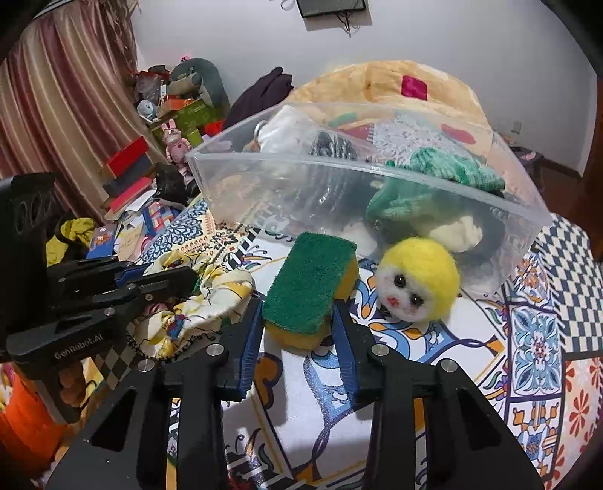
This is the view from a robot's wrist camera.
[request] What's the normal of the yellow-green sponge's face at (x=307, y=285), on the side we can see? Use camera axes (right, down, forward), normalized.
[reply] (-0.12, -0.60, -0.79)
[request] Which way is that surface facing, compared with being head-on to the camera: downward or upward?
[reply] upward
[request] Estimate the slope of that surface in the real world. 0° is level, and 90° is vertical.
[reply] 8°
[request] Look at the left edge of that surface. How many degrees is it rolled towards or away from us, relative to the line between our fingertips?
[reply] 9° away from us
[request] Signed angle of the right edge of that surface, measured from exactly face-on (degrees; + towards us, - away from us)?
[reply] 7
